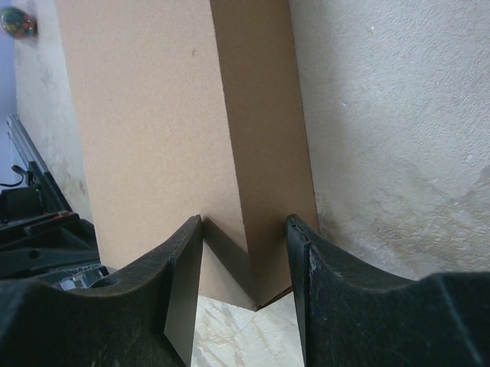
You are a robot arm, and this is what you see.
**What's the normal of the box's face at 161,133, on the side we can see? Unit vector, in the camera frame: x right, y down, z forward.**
[-0.69, 0.13, -0.71]

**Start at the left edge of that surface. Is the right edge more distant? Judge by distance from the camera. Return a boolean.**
False

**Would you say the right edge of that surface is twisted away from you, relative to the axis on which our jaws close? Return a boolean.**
False

